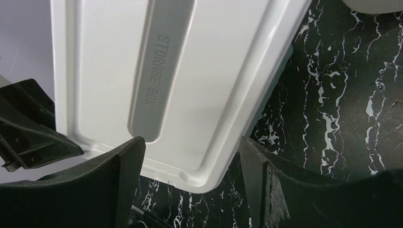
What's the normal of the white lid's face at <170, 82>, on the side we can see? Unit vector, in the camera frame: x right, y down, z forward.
(-0.13, 0.43, -0.89)

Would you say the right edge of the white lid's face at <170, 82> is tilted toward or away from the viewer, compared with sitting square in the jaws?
toward

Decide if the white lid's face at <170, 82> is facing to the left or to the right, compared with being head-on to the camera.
left

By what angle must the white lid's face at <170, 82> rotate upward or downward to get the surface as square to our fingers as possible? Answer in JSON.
{"turn": "down", "degrees": 23}

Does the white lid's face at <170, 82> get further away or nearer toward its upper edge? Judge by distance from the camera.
nearer

